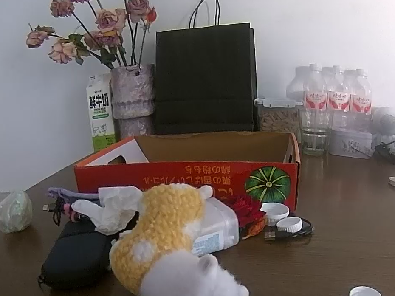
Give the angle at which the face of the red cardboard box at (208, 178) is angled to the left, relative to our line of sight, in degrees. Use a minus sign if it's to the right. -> 12
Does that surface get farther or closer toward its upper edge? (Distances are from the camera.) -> Closer.
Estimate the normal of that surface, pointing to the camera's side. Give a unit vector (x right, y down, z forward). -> (-0.23, 0.26, -0.94)
